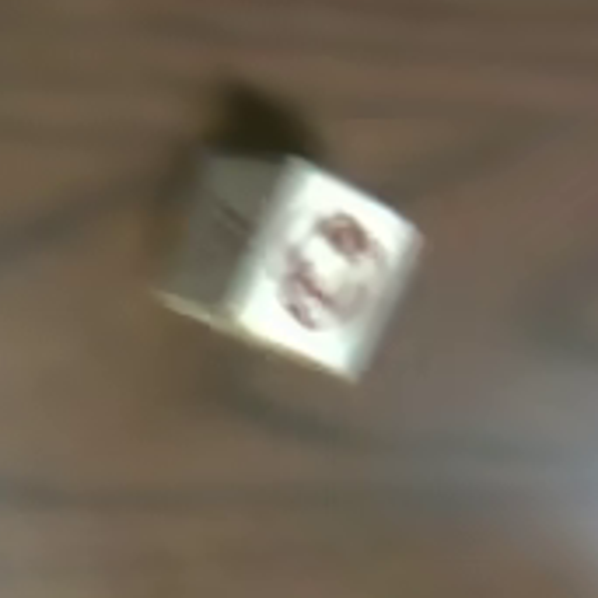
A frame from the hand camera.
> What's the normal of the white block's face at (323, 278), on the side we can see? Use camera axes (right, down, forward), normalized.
x=0.65, y=0.22, z=-0.73
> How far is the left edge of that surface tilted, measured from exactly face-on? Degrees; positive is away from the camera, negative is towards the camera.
-43
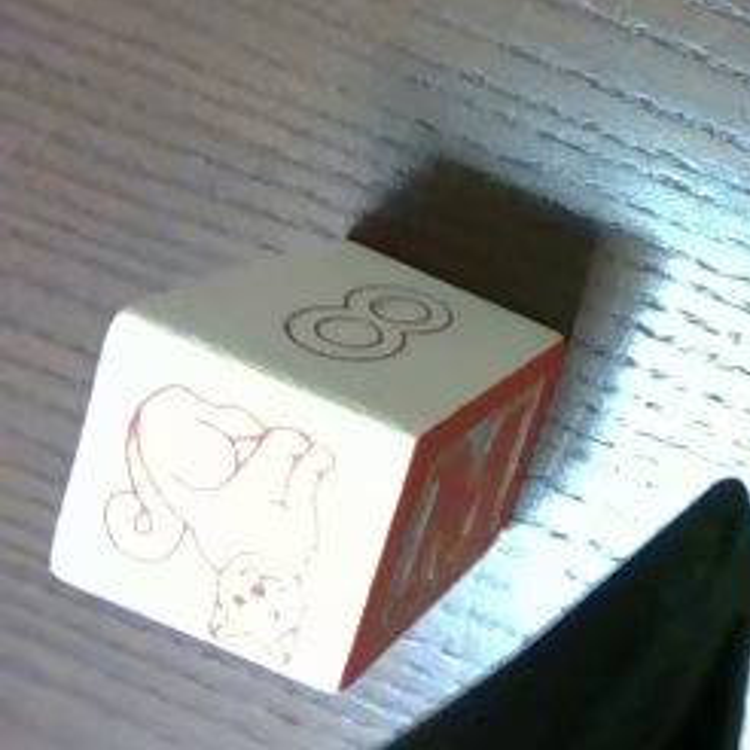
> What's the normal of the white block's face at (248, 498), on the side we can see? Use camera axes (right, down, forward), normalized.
x=-0.54, y=0.31, z=-0.78
